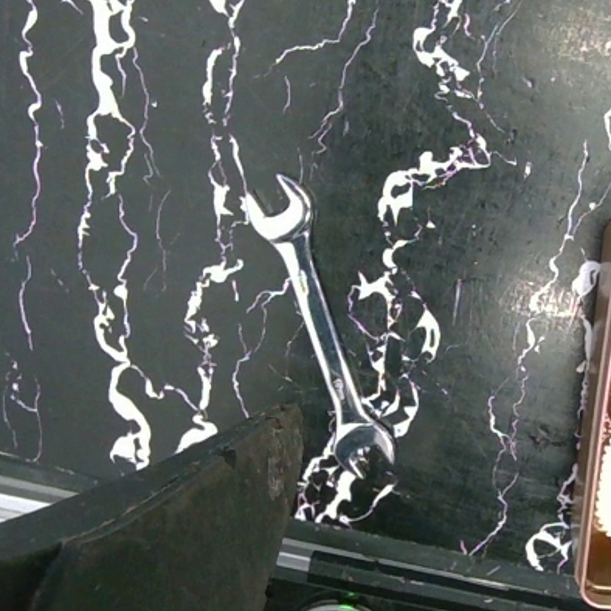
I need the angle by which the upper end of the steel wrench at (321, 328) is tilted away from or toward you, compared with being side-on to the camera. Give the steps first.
Ends: upper (271, 176); lower (369, 474)
Axis, lower to upper (right, down, forward): (-0.29, -0.93, -0.21)
Result: Toward by 15 deg
